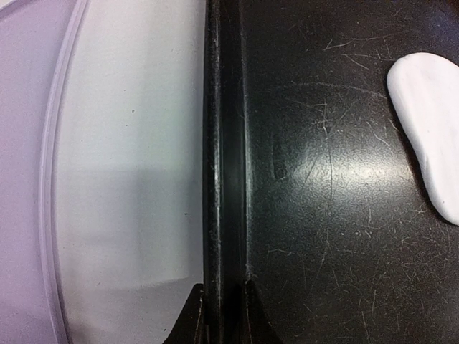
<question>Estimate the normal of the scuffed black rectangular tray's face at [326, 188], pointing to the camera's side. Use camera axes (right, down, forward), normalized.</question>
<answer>[-0.08, -0.09, -0.99]</answer>
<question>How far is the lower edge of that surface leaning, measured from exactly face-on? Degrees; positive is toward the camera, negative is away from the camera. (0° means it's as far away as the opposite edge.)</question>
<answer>2</answer>
